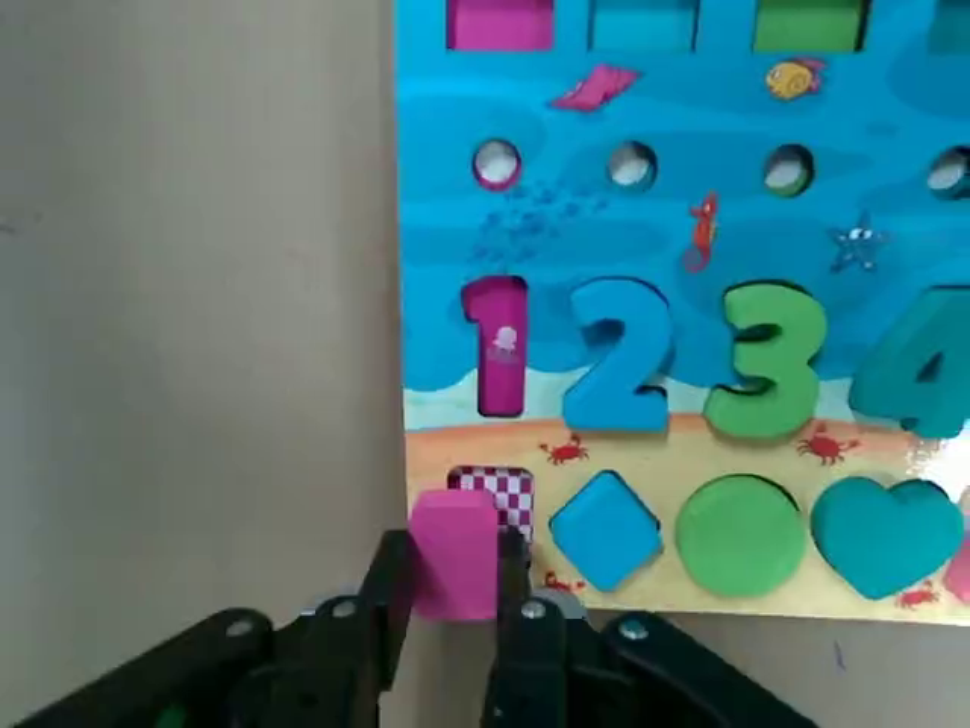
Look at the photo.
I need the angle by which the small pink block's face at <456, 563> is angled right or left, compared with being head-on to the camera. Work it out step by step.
Normal (right, down, forward): x=-0.01, y=0.13, z=-0.99
Result: left by 4 deg
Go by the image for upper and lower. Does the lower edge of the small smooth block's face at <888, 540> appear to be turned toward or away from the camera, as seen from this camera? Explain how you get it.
Normal (right, down, forward): x=-0.10, y=0.22, z=-0.97
Result: away
